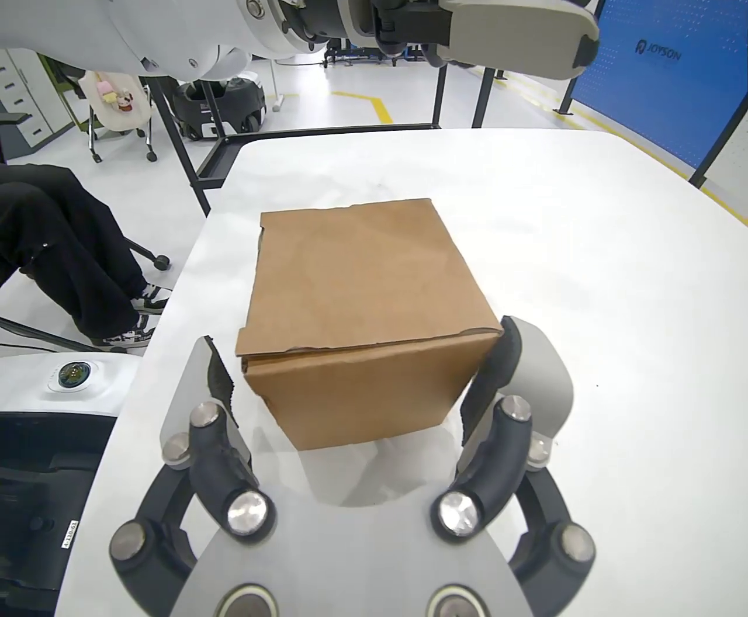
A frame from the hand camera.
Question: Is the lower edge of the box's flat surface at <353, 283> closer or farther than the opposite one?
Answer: closer

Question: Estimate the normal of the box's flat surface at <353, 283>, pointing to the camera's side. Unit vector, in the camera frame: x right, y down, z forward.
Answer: [0.01, -0.63, -0.77]

